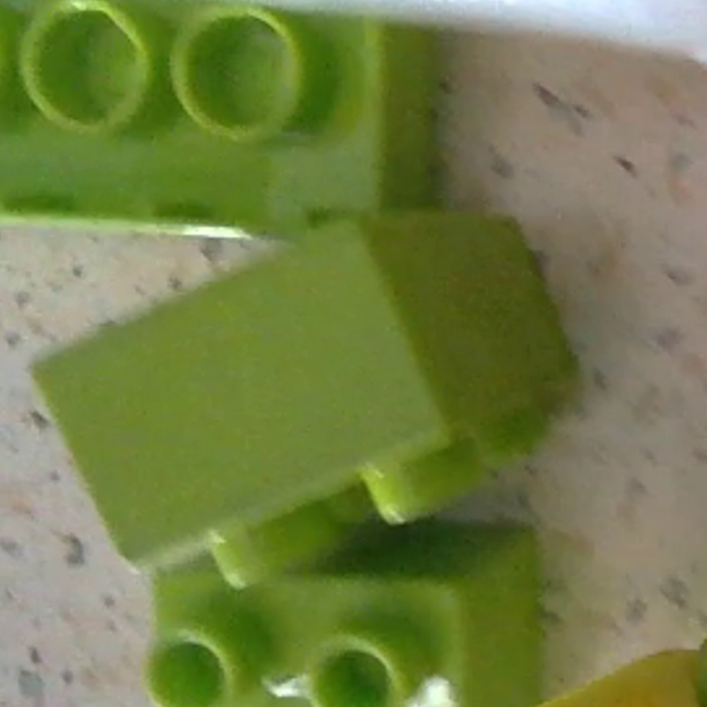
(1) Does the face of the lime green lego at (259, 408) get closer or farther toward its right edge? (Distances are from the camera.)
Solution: Closer
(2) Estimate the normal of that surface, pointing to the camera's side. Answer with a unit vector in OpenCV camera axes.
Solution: (-0.51, 0.12, -0.85)
